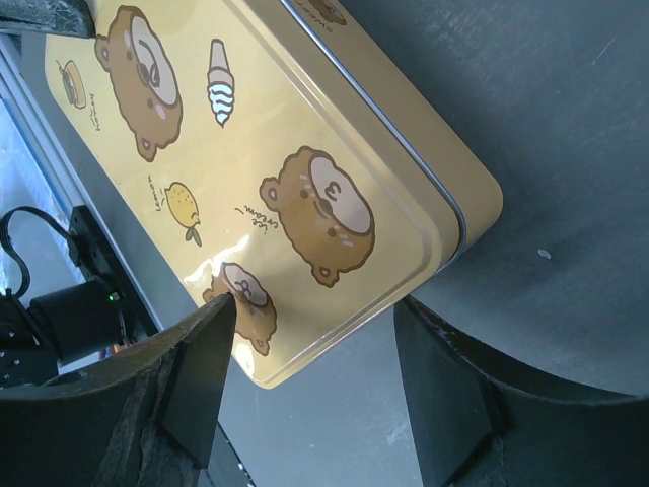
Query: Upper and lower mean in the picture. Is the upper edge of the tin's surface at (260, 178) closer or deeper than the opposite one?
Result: closer
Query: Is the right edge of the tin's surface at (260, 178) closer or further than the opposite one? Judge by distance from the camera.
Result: closer
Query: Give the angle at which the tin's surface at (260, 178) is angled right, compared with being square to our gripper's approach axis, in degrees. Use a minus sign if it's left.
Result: -41
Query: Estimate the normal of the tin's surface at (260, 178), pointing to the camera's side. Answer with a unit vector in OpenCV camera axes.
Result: [-0.60, 0.30, -0.74]
